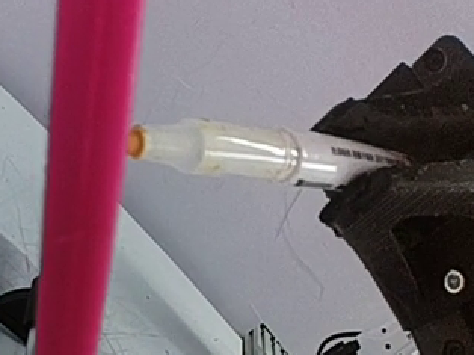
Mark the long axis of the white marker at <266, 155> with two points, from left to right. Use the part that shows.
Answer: <127, 147> and <406, 172>
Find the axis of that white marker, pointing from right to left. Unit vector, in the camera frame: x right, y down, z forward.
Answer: [-0.73, -0.02, -0.68]
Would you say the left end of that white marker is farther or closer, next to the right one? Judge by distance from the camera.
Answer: Closer
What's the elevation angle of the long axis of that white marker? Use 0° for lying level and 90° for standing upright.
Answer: 27°
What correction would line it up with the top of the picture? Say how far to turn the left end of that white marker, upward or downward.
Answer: Turn it 5° down
